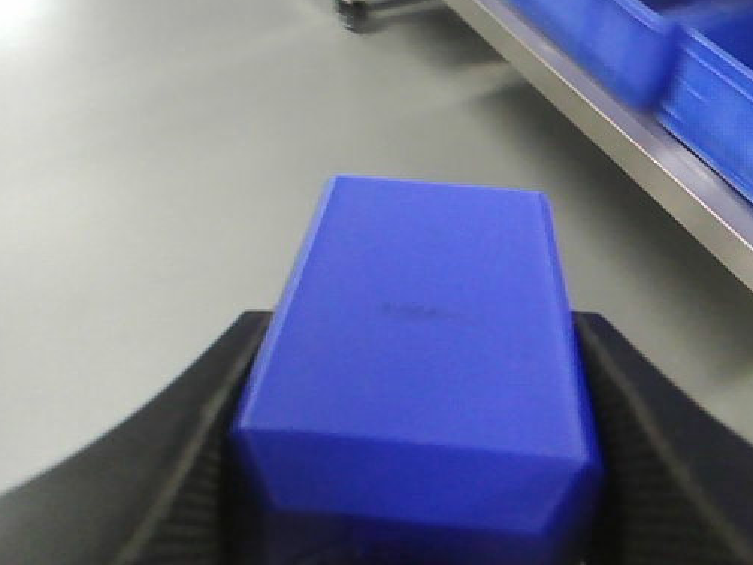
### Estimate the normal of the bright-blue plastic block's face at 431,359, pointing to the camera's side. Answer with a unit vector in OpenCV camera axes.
x=-0.01, y=-0.84, z=-0.54

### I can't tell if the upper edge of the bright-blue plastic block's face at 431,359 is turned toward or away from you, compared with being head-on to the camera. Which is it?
away

